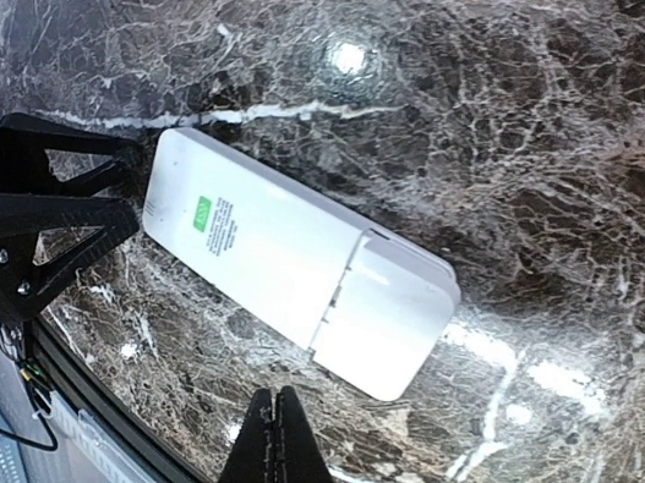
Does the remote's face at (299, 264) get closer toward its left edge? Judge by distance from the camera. No
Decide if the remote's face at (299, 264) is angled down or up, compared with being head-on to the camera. Down
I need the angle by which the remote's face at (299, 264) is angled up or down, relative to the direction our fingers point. Up by 19 deg
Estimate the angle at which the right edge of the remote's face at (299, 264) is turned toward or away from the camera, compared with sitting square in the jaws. Toward the camera by 32 deg
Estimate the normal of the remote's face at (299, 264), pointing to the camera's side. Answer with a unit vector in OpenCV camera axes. (-0.44, 0.20, -0.87)
